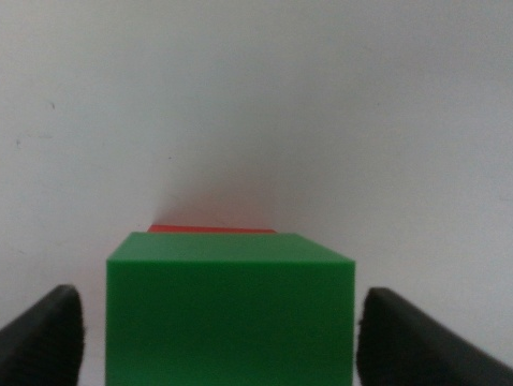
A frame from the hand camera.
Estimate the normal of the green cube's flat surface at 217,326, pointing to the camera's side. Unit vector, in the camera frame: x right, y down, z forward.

[0.19, -0.02, -0.98]

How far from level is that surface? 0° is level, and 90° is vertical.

1 degree

